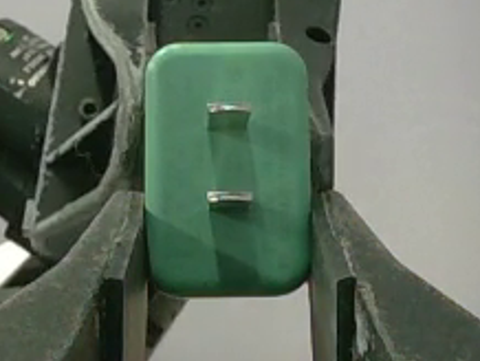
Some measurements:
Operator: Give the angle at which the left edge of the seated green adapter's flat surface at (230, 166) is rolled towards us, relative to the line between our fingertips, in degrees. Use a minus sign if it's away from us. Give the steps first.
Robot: Normal (right, down, forward): (0.08, -0.19, -0.98)
Line between the fingertips: (1.00, 0.00, 0.00)
Result: 5
